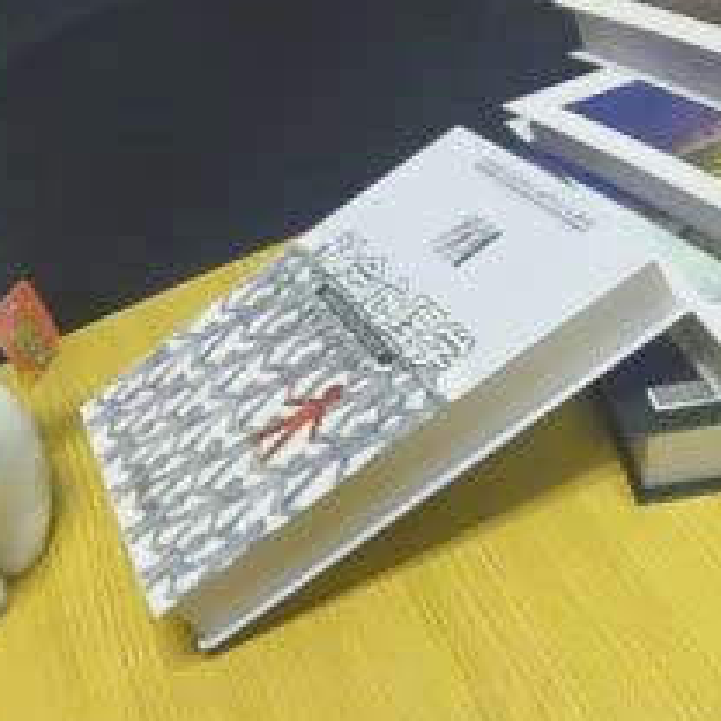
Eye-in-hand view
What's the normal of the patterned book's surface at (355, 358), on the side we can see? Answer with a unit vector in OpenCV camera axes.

(-0.53, -0.63, -0.57)

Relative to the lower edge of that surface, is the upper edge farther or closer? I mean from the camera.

farther

